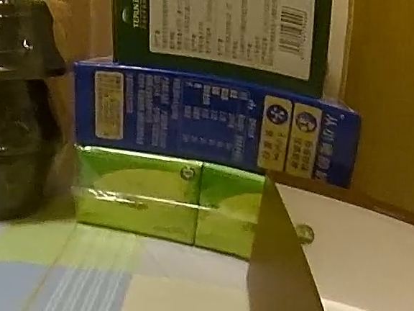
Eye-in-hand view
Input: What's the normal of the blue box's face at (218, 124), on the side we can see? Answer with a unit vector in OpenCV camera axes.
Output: (-0.10, 0.23, -0.97)
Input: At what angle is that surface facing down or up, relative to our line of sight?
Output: down by 10°
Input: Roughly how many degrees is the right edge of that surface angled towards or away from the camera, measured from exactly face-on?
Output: towards the camera by 5°
